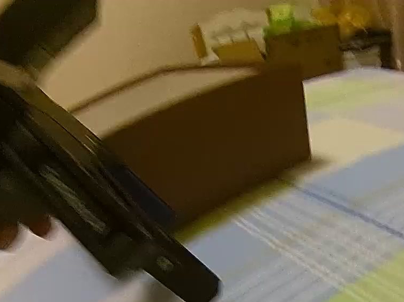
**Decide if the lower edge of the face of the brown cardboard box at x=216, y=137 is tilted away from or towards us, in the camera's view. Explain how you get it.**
Normal (right, down, forward): x=0.49, y=0.17, z=-0.86
Result: away from us

